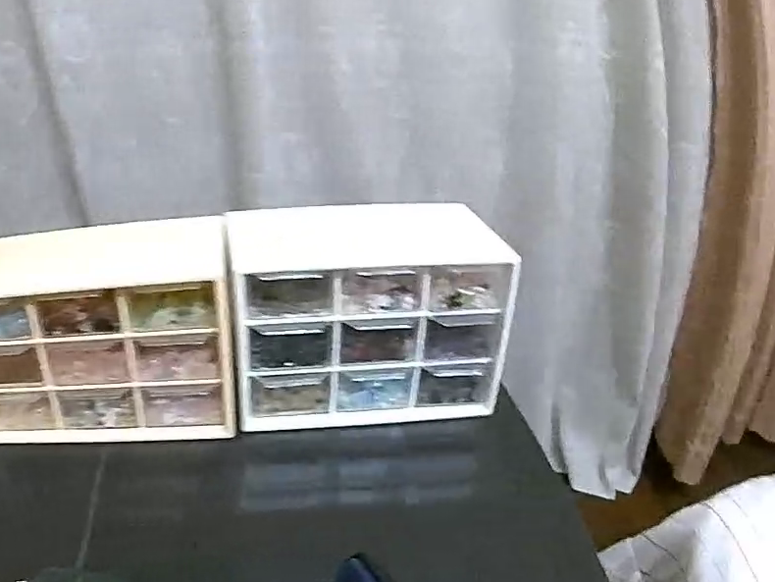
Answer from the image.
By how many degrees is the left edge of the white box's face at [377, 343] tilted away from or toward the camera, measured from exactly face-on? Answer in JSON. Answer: {"direction": "toward", "degrees": 16}
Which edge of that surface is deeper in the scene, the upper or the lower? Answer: Lower
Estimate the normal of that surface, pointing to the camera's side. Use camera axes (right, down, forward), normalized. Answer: x=0.27, y=0.41, z=-0.87
